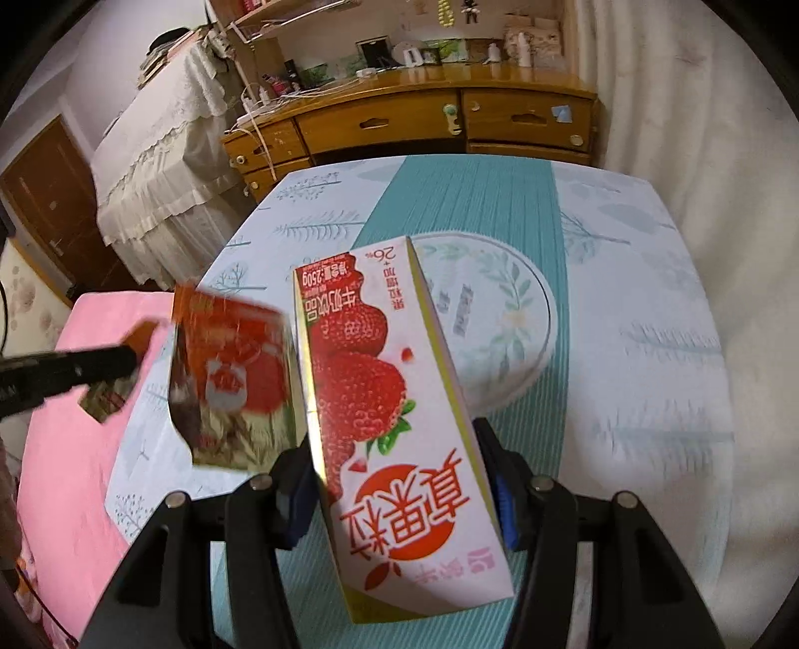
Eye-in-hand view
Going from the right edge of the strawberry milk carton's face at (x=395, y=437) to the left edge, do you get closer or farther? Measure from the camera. farther
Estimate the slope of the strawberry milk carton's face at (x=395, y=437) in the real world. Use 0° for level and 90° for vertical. 7°
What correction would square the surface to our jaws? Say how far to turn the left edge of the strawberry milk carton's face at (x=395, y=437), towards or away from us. turn it towards us by 8°
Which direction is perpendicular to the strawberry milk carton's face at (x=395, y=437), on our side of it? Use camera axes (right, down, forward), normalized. [-0.14, -0.47, -0.87]
